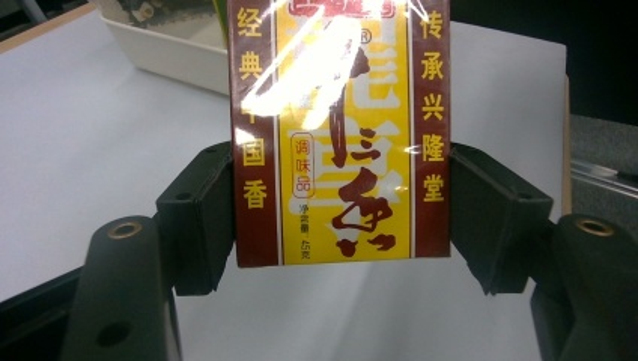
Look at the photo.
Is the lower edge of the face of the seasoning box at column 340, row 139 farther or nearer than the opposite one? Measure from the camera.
Nearer.
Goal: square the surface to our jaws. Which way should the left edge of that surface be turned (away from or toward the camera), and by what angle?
Turn it away from the camera by 4 deg.
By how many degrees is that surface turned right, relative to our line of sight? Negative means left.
8
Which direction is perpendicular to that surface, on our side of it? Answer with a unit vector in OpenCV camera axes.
x=0.07, y=-0.11, z=-0.99
